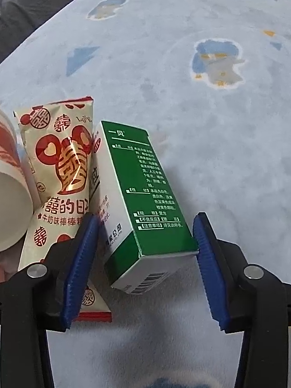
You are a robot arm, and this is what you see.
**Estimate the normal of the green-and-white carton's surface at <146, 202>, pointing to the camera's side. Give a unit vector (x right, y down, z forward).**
(0.36, -0.61, -0.71)

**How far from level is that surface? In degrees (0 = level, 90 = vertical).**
30 degrees

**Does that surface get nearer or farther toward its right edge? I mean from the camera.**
farther

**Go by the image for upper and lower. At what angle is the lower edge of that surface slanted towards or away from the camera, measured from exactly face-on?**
towards by 39 degrees

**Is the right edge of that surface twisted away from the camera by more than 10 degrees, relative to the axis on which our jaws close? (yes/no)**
yes

